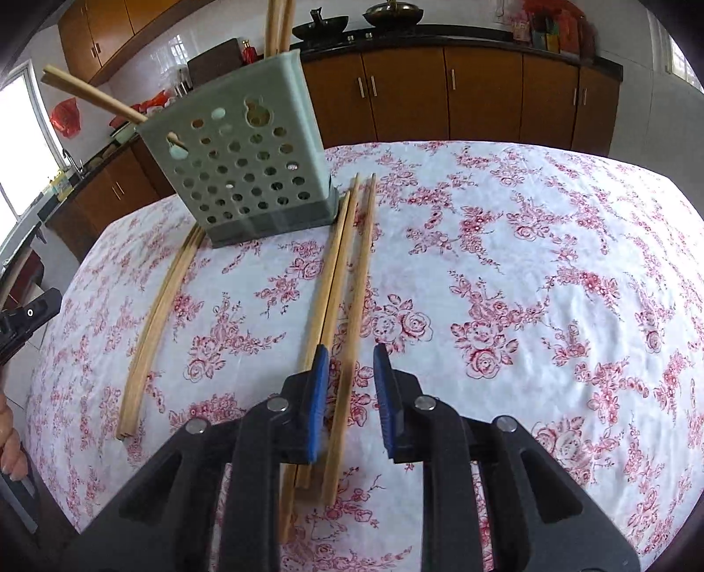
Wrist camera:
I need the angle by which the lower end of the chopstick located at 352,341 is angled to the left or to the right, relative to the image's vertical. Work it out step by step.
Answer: Ends: lower 326,505; upper 375,173
Result: left by 8°
